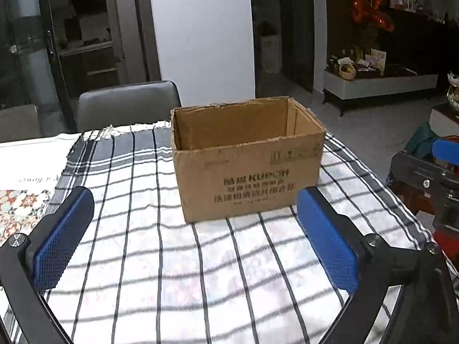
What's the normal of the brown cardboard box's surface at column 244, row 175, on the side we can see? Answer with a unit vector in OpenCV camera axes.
x=0.18, y=0.63, z=-0.75
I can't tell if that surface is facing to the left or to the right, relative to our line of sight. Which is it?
To the right
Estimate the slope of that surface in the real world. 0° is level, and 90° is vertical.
88°
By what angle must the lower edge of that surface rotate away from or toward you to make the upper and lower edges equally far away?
Turn it 41° toward me
